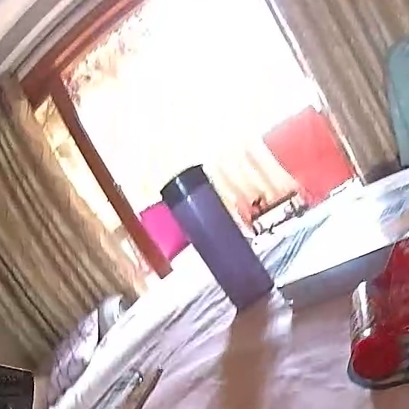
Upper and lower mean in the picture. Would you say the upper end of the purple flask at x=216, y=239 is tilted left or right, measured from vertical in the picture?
Left.
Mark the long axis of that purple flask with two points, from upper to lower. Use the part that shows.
x=174, y=176 and x=260, y=301
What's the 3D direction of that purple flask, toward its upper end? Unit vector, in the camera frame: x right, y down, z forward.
x=-0.58, y=-0.81, z=0.04
